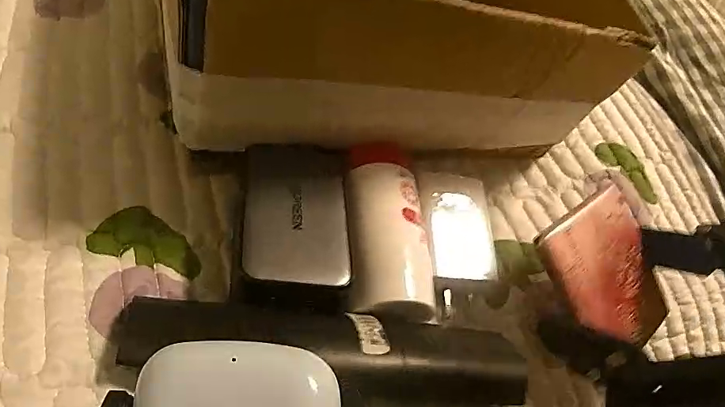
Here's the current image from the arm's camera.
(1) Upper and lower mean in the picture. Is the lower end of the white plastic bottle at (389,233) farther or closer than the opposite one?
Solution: Closer
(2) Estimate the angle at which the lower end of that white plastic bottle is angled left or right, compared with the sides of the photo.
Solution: 8° right
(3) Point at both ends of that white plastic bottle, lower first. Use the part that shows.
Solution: (399,325) and (374,142)
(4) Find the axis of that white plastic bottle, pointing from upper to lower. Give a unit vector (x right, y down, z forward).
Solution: [0.10, 0.86, -0.51]
